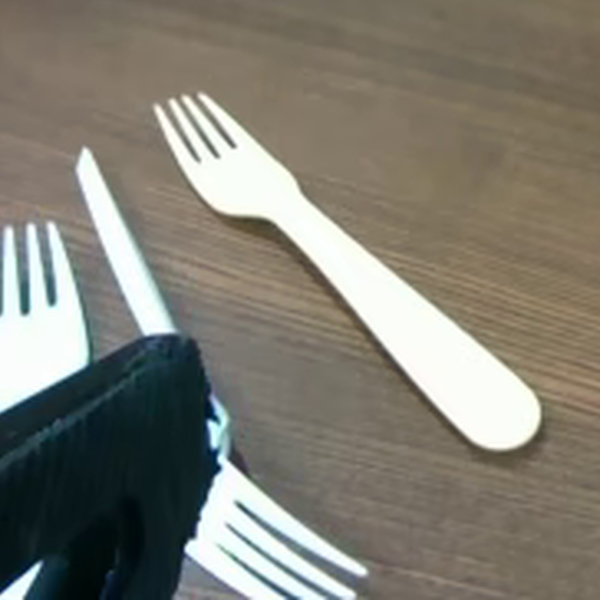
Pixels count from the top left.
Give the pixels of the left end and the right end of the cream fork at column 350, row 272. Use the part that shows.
column 162, row 102 and column 533, row 435
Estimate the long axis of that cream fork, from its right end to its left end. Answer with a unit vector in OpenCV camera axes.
[-0.60, -0.59, 0.54]
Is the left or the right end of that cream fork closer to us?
the right end
